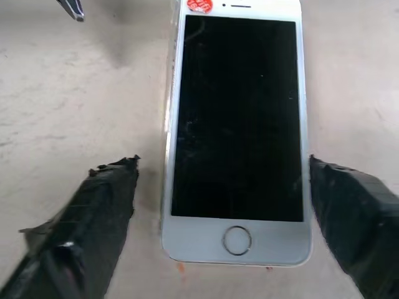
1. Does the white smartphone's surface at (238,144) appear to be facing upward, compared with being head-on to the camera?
yep
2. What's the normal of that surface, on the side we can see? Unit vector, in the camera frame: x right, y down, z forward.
x=0.04, y=-0.21, z=-0.98
